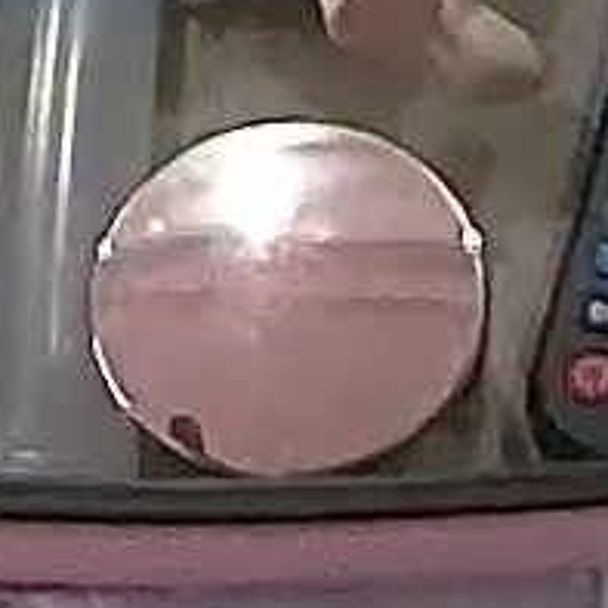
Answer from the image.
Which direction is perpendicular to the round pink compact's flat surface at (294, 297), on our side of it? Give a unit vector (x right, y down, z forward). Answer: x=-0.08, y=-0.26, z=-0.96
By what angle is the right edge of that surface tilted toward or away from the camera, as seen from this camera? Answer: Toward the camera by 5°
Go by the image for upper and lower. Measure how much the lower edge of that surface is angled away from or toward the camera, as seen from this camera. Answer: Toward the camera by 15°
